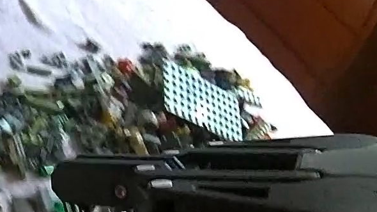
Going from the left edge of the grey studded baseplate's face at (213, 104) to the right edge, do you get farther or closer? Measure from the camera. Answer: Farther.
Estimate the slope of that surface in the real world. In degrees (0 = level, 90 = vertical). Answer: 23 degrees.
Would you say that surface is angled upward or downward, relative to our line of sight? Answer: Up.
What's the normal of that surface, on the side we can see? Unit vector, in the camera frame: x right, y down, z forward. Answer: (0.68, -0.43, -0.59)
